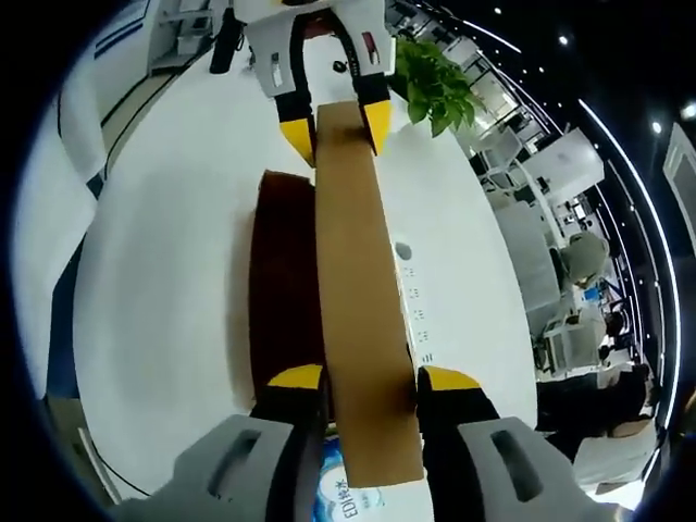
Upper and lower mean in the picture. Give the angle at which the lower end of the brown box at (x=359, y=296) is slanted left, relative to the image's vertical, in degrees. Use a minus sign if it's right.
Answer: -6
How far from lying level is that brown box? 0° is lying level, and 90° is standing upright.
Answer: 1°
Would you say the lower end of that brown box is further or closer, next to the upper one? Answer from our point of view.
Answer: closer
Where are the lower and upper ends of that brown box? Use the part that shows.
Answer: (x=381, y=486) and (x=339, y=103)
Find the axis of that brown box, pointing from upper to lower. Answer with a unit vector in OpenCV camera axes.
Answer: [0.09, 0.91, -0.40]
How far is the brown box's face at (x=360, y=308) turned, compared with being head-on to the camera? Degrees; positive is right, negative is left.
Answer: -3
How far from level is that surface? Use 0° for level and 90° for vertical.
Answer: 33°
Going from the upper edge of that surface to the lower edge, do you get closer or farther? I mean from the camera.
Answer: closer
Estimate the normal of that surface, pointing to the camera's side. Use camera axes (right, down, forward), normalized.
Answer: [-0.10, -0.39, -0.92]
